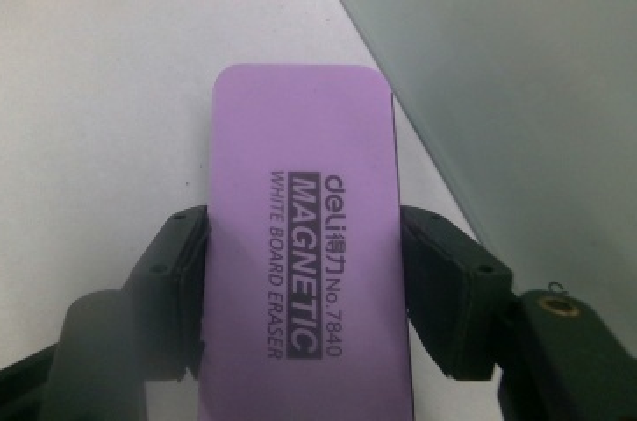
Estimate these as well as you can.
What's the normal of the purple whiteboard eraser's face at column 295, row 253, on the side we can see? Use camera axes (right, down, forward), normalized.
x=0.12, y=-0.25, z=-0.96
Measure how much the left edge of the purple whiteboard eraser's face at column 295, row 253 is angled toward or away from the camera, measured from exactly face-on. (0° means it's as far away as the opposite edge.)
4 deg toward
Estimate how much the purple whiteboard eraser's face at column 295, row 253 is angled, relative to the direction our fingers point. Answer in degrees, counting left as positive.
1
